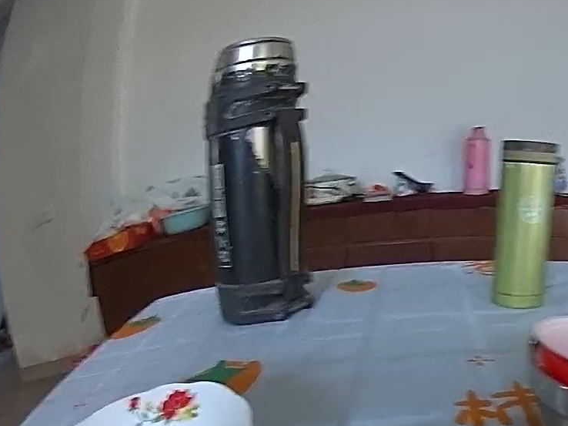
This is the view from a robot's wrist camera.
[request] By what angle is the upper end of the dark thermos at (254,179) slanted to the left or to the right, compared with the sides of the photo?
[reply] 0 degrees
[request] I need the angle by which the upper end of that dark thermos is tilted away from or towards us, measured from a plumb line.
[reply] towards by 1 degree
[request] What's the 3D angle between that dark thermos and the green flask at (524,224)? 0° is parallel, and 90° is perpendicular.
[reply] 1 degree
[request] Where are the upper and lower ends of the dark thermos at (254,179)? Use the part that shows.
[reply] (264,37) and (263,324)
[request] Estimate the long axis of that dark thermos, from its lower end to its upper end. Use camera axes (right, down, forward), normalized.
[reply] (-0.08, -0.99, -0.09)
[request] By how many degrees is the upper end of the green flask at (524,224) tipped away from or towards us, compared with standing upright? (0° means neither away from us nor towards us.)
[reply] away by 1 degree
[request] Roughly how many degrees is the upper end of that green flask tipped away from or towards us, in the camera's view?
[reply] towards by 7 degrees
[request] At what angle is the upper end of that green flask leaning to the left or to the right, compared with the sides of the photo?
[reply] right by 6 degrees
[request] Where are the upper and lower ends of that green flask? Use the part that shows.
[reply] (534,141) and (515,308)
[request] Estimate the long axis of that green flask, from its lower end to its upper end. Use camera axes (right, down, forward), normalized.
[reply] (-0.06, -0.99, -0.08)
